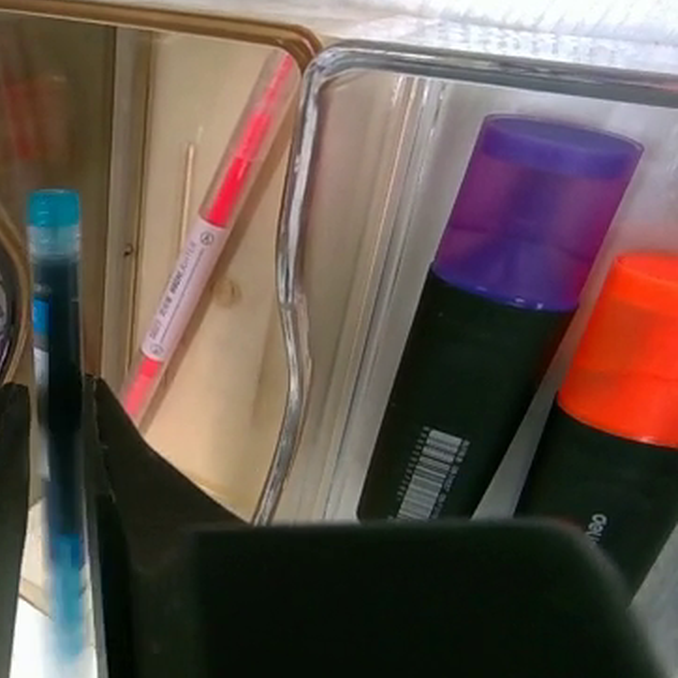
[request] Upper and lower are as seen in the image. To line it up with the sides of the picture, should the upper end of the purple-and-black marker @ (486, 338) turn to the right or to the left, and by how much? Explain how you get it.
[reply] Ends: upper (569, 124); lower (406, 538)
Result: Turn it to the left by 22°.
